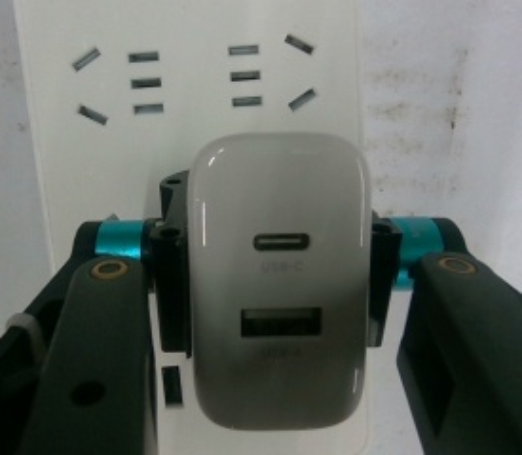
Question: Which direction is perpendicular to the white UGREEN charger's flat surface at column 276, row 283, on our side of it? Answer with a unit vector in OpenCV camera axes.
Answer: x=0.07, y=0.10, z=-0.99

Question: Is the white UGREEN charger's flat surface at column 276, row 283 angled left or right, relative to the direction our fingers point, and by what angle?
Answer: left by 1 deg

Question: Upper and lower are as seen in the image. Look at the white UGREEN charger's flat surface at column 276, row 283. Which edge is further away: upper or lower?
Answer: the lower edge

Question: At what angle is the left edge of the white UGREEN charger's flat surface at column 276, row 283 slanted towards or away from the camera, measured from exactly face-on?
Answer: towards the camera by 6 deg

